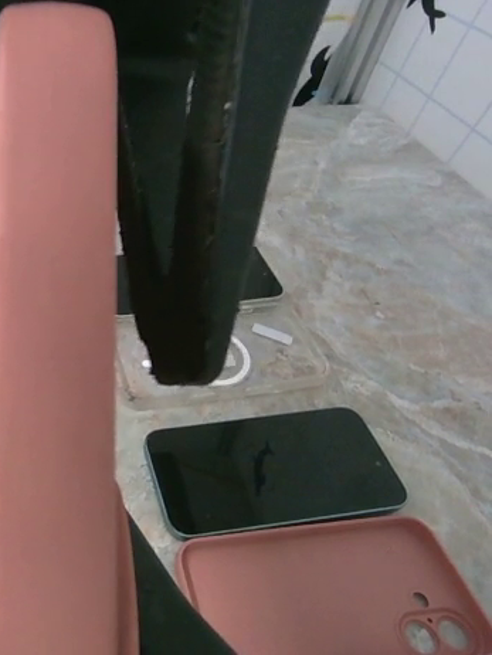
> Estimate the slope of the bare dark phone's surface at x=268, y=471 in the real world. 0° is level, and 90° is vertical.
1 degree
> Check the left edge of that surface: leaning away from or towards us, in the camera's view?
towards
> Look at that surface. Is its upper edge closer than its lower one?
no
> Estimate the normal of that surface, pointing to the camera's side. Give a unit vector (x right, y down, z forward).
(0.25, -0.67, -0.69)
